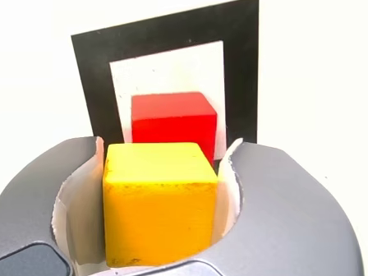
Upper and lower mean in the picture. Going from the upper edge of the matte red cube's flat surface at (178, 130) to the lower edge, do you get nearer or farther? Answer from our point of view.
farther
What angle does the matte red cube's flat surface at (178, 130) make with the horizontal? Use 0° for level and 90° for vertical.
3 degrees
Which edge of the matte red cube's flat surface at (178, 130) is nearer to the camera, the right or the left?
left
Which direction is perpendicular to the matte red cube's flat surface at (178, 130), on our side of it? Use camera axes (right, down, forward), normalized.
(0.17, 0.34, -0.93)
